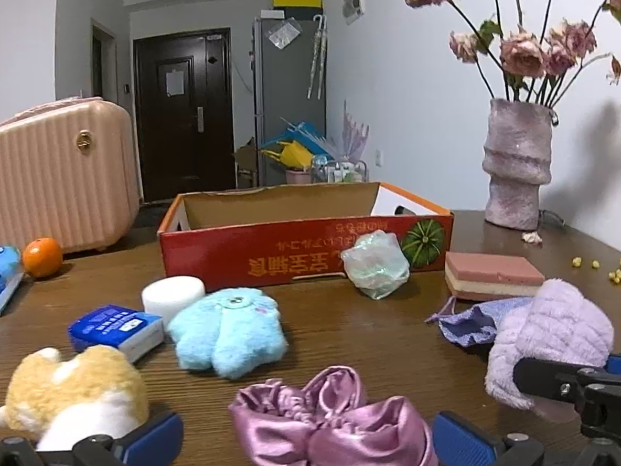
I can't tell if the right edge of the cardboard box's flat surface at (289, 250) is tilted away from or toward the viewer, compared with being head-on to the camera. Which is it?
away
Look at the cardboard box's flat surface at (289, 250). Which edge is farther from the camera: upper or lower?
lower
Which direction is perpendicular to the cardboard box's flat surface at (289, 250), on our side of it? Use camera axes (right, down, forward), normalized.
[0.22, 0.30, -0.93]
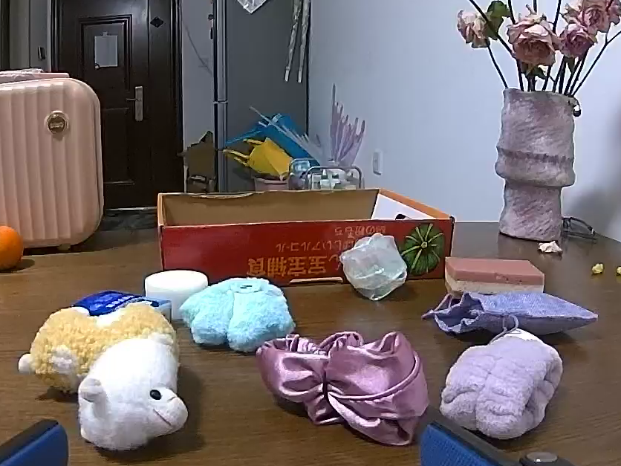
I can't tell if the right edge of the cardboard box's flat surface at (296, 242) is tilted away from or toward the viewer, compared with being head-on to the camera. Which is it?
away
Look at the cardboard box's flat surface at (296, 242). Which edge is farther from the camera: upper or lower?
lower
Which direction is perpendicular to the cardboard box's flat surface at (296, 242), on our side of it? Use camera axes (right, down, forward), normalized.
[0.26, 0.24, -0.93]
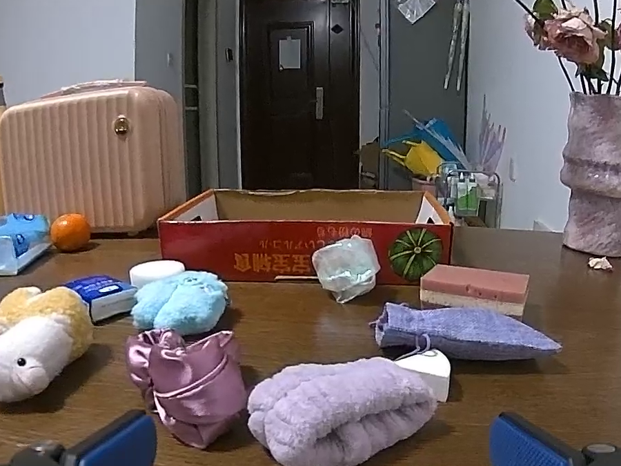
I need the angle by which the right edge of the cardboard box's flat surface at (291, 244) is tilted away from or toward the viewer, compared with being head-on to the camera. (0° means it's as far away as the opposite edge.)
toward by 8°
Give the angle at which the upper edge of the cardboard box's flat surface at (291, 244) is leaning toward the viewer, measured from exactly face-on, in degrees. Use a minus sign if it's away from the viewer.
17
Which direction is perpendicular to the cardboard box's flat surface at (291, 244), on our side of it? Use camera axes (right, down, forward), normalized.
[-0.09, 0.26, -0.96]
